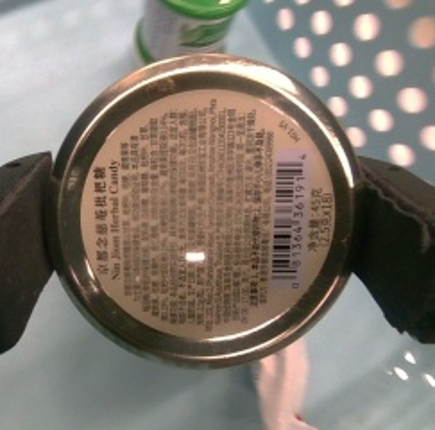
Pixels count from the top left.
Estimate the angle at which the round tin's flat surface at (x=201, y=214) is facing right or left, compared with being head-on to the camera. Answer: right by 3 deg
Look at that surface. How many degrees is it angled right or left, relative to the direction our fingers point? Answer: left by 1 deg
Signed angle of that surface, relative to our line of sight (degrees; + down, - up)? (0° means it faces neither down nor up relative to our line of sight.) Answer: 7
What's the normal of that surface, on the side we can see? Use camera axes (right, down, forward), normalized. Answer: x=0.10, y=0.12, z=-0.99
